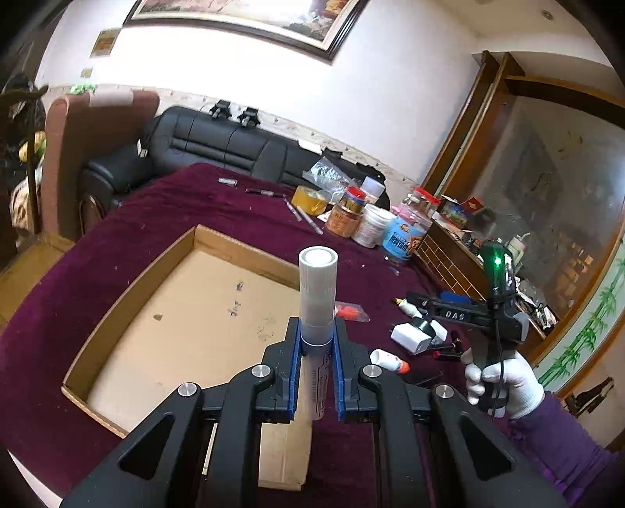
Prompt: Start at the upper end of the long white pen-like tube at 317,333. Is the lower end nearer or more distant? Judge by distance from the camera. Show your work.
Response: Ends: lower 315,419; upper 319,246
Axis, upper to lower (right, down, forward): (0.00, 0.90, 0.44)
Result: More distant.

